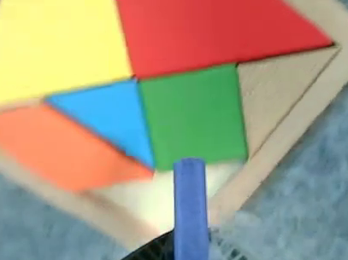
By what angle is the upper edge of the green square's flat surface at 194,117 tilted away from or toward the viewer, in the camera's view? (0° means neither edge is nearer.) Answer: 14° toward
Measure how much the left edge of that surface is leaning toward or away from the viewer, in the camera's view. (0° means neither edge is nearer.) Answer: 2° away
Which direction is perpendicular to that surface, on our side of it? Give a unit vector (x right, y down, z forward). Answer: [-0.08, 0.28, -0.96]
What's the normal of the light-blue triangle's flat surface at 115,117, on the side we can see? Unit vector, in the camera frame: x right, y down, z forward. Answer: [-0.11, 0.29, -0.95]
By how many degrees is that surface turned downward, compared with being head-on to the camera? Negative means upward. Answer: 16
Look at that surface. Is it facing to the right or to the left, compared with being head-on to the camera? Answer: Left
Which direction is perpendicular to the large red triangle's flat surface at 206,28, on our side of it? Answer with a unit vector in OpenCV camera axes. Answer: [-0.09, 0.27, -0.96]
